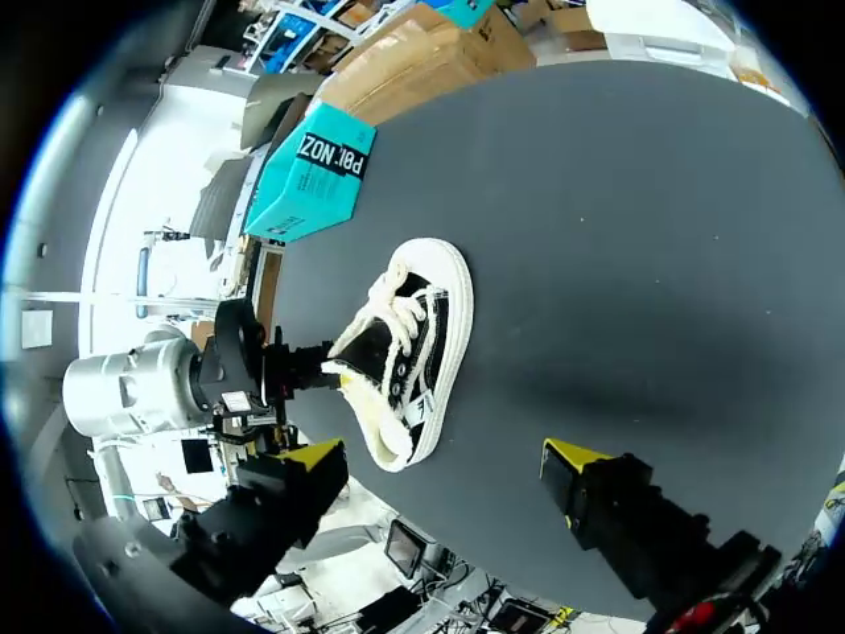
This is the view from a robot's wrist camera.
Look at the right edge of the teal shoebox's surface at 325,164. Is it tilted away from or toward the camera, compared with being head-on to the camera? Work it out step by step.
Normal (right, down, forward): [0.74, 0.10, -0.66]
Result: away
